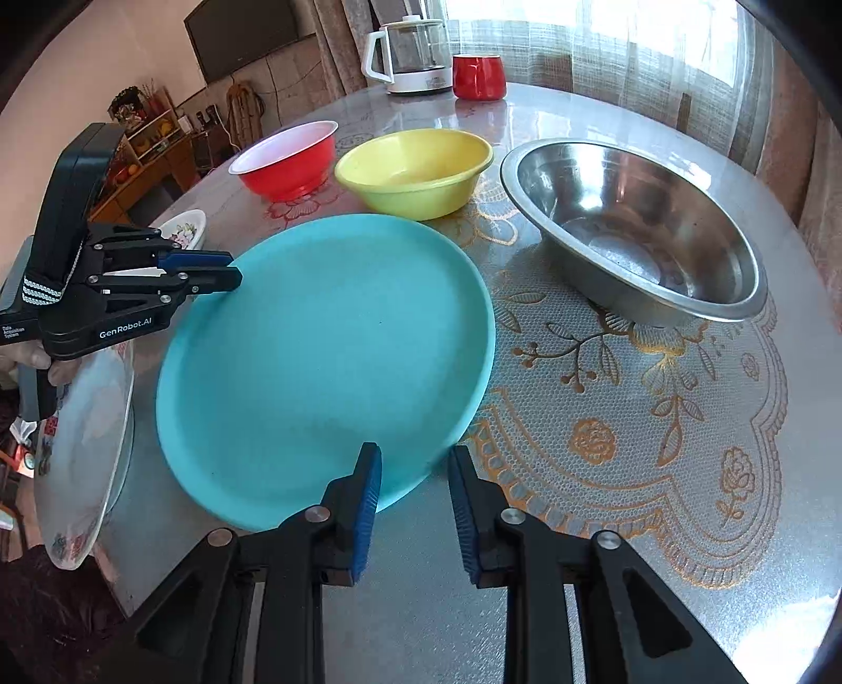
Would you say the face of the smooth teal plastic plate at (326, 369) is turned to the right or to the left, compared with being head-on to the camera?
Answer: Left
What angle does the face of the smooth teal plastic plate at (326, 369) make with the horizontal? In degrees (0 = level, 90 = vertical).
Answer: 2 degrees
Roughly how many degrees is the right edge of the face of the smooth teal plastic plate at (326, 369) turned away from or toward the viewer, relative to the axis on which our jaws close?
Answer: Toward by 8 degrees
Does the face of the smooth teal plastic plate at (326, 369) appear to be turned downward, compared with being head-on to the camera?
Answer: No
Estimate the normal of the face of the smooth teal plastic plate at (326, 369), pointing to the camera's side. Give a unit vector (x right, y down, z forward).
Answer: [-0.11, -0.53, -0.84]
